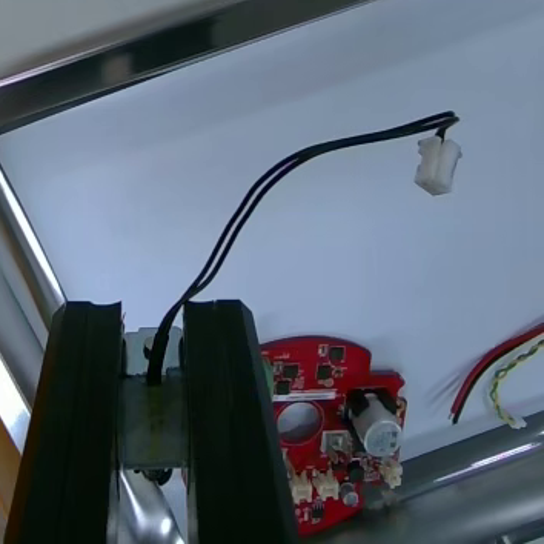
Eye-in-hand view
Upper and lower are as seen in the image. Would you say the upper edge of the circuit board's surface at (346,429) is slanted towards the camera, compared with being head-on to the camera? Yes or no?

Yes.

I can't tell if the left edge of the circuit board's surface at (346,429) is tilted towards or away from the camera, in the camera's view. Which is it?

Towards the camera.

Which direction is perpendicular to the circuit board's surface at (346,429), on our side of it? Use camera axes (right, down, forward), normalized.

x=0.28, y=0.48, z=-0.83

